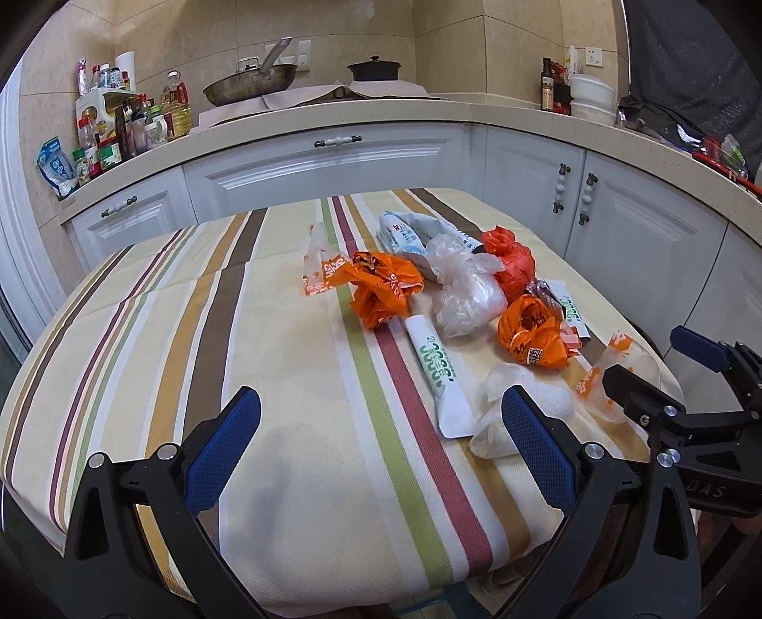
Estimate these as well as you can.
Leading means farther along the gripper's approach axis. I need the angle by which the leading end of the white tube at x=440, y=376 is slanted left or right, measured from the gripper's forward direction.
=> left by 11°
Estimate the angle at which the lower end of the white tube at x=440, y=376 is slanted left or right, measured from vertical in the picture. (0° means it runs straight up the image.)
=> right by 20°
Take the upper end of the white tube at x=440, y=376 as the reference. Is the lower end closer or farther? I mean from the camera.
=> closer
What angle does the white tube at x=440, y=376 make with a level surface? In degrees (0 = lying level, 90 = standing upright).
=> 4°
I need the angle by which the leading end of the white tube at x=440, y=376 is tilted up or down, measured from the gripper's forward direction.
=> up by 27°
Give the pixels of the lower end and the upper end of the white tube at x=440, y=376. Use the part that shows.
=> x=462, y=439 and x=417, y=314
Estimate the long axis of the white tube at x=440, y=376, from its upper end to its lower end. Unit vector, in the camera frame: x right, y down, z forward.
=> (0.17, 0.67, -0.72)
